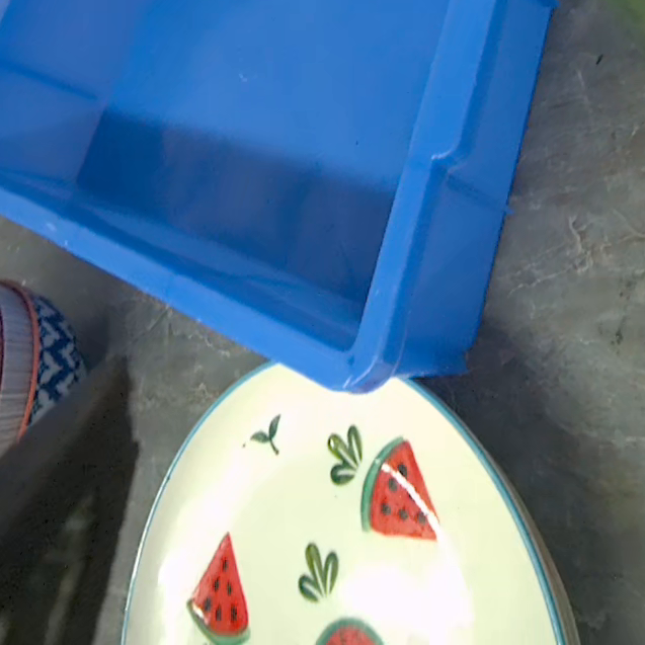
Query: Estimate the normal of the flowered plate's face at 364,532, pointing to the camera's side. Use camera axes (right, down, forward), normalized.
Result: (-0.63, 0.00, -0.77)
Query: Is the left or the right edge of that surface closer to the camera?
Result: The right edge.
